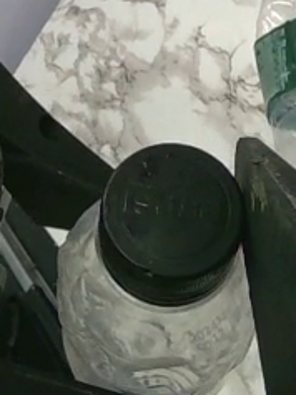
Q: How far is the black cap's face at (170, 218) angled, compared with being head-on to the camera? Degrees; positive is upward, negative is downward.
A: 17
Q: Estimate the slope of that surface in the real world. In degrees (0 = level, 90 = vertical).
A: 46°
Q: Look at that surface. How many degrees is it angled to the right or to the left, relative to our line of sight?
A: 5° right
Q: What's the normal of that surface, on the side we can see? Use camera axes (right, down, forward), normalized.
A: (0.05, -0.31, -0.95)
